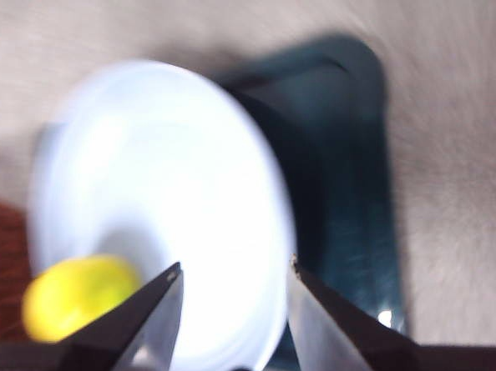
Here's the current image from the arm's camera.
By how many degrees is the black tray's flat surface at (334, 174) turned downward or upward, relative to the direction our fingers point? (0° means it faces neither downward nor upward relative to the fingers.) upward by 17 degrees
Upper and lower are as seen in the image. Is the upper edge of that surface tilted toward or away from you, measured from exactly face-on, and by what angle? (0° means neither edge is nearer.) 0 degrees
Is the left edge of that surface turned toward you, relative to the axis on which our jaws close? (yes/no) no
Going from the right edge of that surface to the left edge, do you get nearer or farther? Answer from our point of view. farther
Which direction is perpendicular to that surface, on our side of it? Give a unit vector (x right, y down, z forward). x=-0.54, y=0.03, z=-0.84
